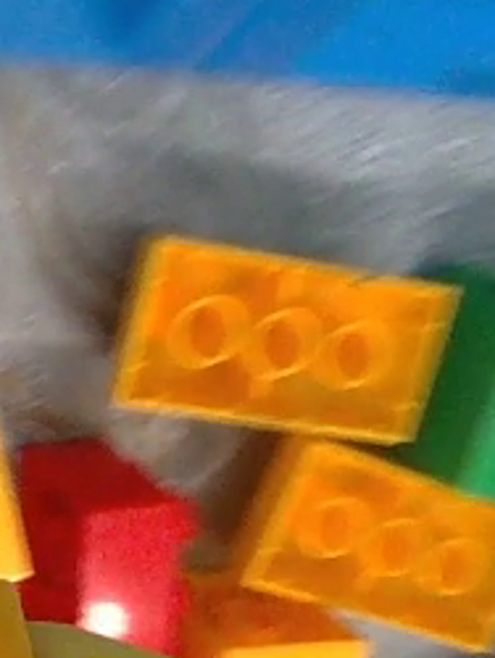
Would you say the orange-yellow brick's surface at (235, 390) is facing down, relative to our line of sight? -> yes
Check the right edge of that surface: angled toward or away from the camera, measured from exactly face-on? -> away
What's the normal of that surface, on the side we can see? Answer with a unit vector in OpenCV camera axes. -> [0.53, 0.23, -0.81]
